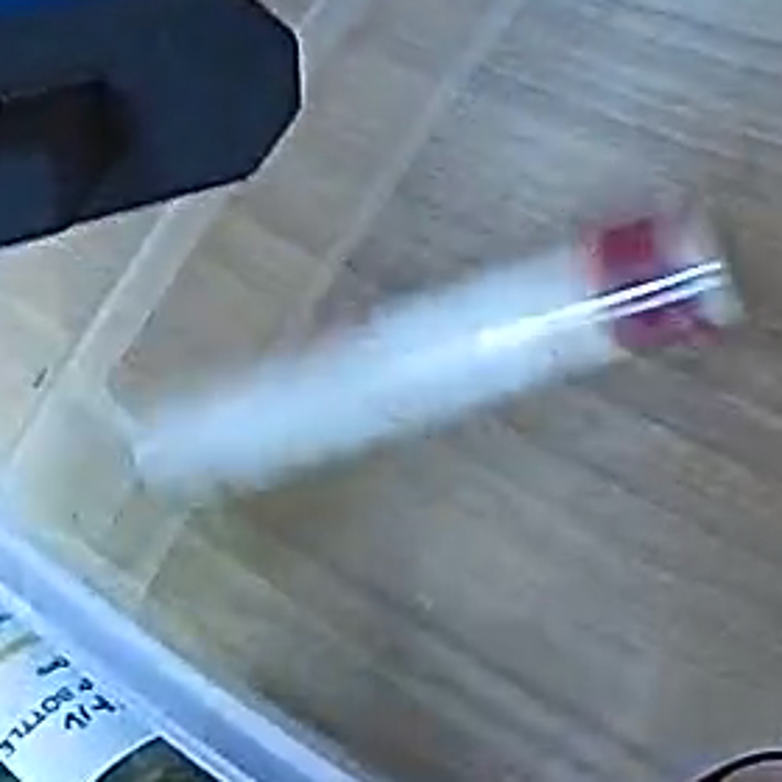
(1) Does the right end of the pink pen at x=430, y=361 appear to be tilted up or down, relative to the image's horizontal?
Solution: up
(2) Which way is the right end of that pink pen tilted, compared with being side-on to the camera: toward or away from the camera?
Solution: toward the camera
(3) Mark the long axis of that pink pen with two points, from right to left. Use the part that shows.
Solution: x=725, y=252 and x=140, y=471
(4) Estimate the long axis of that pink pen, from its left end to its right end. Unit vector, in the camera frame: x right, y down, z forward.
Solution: x=0.87, y=-0.32, z=-0.36
